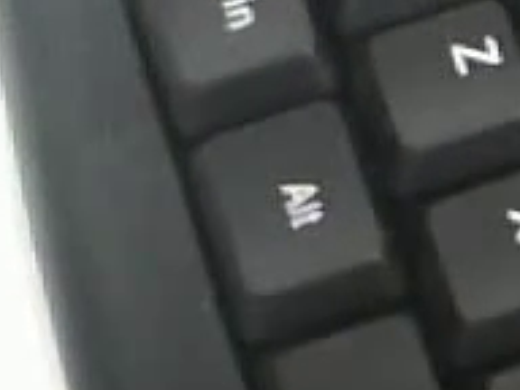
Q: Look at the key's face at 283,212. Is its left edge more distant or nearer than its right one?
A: more distant
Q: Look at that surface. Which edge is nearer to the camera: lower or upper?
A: the lower edge
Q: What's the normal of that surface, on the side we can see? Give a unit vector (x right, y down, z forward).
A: [-0.39, -0.41, -0.83]
